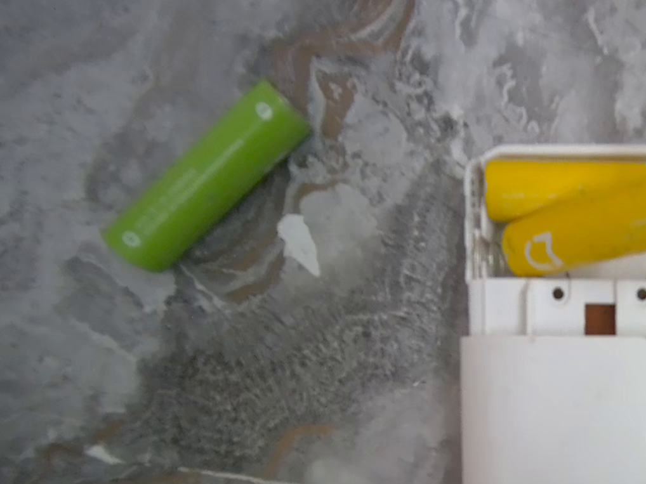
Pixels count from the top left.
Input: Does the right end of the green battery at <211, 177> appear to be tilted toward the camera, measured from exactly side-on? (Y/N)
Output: Y
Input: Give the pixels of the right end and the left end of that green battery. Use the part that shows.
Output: <289, 102> and <125, 259>
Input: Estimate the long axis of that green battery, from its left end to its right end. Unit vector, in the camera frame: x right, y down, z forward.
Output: (0.69, -0.68, -0.26)
